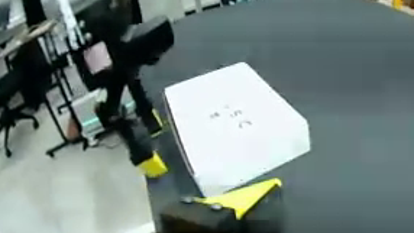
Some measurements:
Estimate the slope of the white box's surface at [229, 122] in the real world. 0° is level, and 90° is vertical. 1 degree.
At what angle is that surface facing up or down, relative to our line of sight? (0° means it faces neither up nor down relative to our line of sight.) Up by 54 degrees.
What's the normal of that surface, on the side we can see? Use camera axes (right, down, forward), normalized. (-0.25, -0.80, -0.55)
